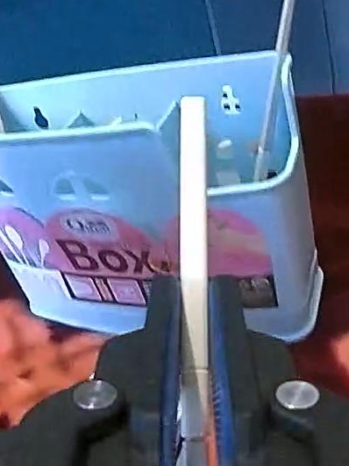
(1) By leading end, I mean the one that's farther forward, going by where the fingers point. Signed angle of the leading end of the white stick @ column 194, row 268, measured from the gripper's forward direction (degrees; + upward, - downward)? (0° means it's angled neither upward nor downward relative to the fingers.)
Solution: 49
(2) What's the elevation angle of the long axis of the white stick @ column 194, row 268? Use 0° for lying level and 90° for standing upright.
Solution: 35°.
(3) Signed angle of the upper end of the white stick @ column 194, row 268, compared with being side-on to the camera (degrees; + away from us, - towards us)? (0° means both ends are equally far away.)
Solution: 16
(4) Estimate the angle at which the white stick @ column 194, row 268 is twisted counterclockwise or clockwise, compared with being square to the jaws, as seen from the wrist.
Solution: 0°.
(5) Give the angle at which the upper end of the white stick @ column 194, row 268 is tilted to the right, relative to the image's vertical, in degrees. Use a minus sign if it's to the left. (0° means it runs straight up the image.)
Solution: 0
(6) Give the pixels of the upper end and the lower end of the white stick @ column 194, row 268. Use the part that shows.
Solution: column 193, row 96 and column 195, row 438
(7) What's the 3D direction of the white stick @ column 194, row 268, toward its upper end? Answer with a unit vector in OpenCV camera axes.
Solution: [0.01, -0.95, 0.31]
